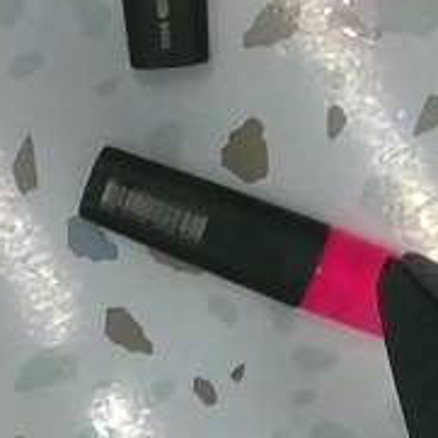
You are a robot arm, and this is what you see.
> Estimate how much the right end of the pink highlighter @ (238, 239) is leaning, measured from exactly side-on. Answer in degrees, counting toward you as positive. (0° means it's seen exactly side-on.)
-3
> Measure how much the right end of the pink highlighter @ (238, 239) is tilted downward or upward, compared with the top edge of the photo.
Downward by 22°
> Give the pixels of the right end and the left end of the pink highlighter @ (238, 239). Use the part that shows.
(394, 302) and (90, 178)
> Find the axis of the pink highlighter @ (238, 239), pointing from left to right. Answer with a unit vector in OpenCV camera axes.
x=0.93, y=0.38, z=0.03
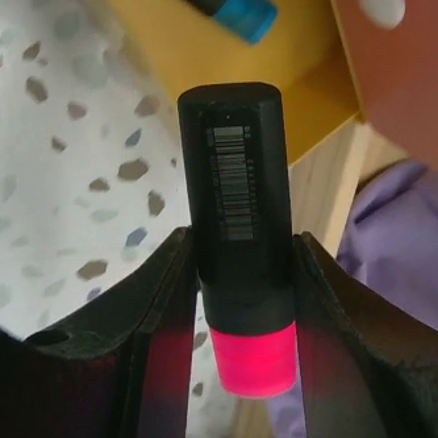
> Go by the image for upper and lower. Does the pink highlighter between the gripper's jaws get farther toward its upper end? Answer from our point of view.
No
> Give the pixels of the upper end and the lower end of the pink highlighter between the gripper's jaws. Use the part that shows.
(227, 83) and (256, 398)
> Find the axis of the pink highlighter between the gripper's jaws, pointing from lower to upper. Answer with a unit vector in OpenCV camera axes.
x=-0.10, y=-0.91, z=-0.40
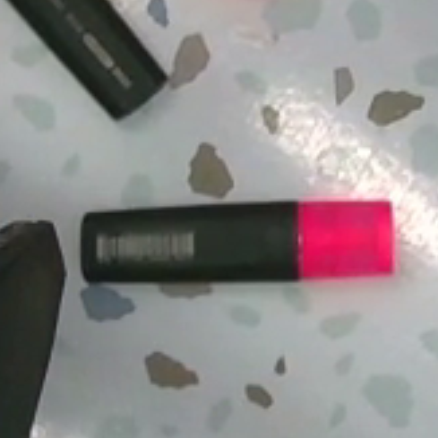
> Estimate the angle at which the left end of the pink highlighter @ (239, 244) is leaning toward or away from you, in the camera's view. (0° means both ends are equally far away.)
Away from me by 6°
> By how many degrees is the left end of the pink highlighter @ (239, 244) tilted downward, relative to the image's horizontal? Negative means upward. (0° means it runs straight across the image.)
3
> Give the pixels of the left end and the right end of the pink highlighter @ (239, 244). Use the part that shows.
(81, 251) and (392, 237)
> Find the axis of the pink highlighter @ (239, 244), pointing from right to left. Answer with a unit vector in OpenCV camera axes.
x=-0.99, y=0.04, z=0.11
